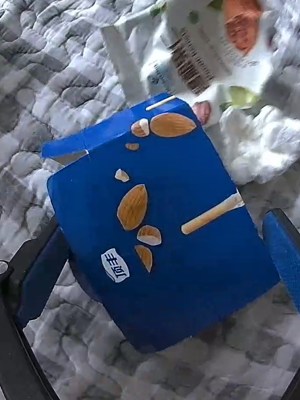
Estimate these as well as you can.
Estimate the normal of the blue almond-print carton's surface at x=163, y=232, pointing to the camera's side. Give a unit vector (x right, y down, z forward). [-0.01, -0.04, -1.00]
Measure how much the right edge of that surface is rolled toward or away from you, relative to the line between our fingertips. away by 3°
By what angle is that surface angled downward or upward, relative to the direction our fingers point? up by 30°
